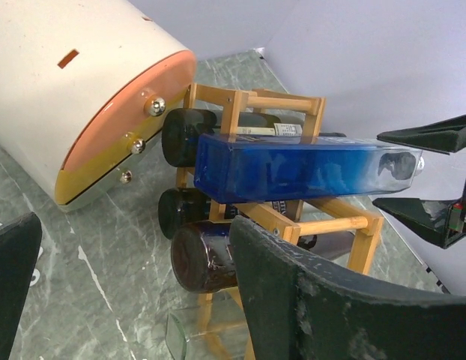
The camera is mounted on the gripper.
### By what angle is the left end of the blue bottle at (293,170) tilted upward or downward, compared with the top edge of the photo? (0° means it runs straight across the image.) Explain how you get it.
Ends: left (194,172); right (421,166)
Result: down by 2 degrees

